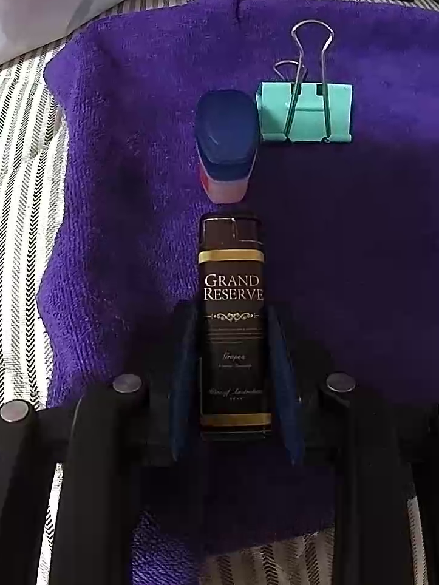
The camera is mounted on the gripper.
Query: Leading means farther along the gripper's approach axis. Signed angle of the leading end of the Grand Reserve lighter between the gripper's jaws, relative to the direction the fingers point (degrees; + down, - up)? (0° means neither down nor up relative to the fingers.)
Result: -50
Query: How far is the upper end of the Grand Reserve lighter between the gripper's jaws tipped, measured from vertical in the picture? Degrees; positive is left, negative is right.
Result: 4
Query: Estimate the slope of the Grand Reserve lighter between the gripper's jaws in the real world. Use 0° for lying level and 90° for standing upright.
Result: 1°
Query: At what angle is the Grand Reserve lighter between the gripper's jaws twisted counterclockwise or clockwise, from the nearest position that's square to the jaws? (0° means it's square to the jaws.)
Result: 6° counterclockwise
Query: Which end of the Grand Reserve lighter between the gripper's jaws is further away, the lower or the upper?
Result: upper
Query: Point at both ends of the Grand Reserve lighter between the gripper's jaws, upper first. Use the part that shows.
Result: [224, 211] and [242, 438]
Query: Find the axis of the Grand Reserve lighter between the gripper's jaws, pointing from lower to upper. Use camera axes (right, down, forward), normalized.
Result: x=-0.06, y=-0.97, z=0.24
